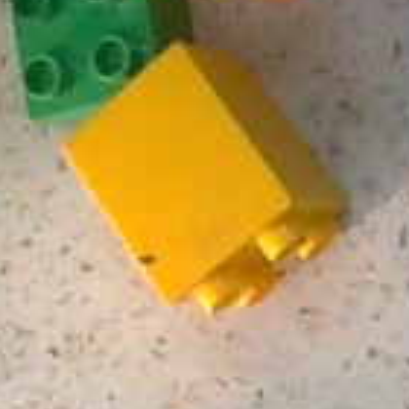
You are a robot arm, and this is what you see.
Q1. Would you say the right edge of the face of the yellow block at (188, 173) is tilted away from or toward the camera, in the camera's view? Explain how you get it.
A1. Normal (right, down, forward): x=-0.43, y=-0.02, z=-0.90
Result: Toward.

